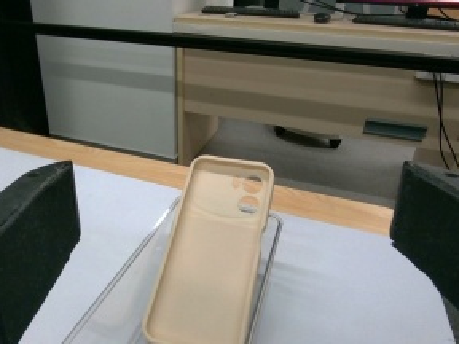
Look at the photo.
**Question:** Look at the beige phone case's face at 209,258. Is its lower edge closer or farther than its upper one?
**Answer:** Closer.

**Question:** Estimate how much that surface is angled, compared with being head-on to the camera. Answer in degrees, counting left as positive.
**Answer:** 6

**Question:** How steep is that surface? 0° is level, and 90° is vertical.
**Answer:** 34°.

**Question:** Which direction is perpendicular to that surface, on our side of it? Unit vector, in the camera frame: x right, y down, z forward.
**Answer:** [-0.06, -0.49, -0.87]

